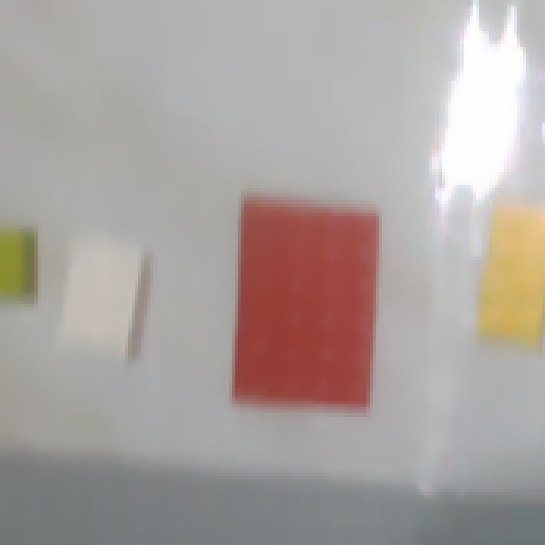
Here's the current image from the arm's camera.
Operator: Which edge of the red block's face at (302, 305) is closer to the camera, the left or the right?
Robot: right
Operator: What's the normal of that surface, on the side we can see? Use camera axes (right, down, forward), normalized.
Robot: [-0.22, -0.02, -0.98]
